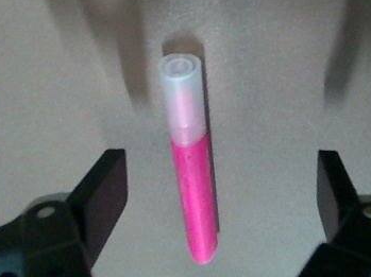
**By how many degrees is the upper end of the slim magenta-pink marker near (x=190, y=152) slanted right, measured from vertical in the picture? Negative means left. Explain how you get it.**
Ends: upper (x=178, y=53); lower (x=204, y=263)
Result: -7

